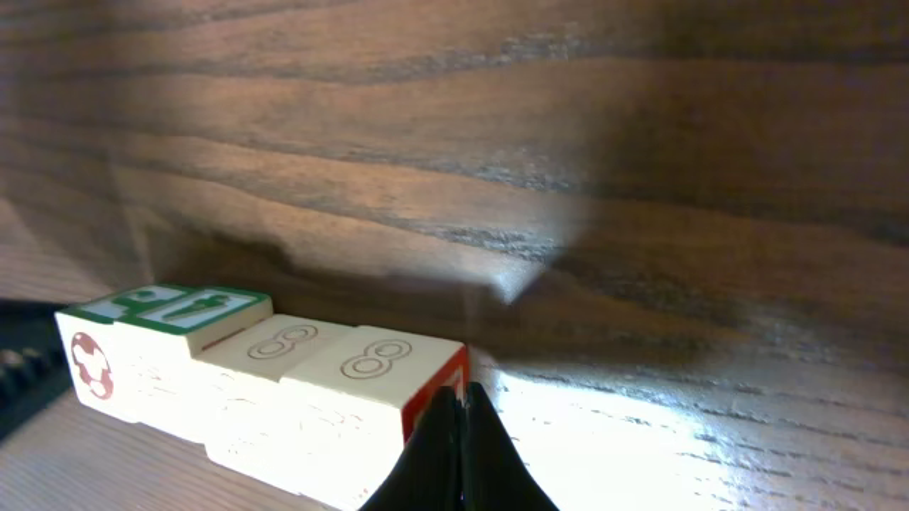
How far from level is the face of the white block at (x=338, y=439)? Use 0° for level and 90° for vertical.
2 deg
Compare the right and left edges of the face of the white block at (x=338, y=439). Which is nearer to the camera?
Right
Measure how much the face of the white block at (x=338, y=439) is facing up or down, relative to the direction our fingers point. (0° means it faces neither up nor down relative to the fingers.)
9 deg up
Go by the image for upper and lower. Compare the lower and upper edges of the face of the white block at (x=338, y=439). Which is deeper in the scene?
Lower
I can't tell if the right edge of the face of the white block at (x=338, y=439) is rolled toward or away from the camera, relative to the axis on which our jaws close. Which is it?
Toward
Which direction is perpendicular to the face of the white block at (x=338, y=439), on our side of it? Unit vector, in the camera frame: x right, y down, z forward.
[-0.39, 0.25, -0.89]
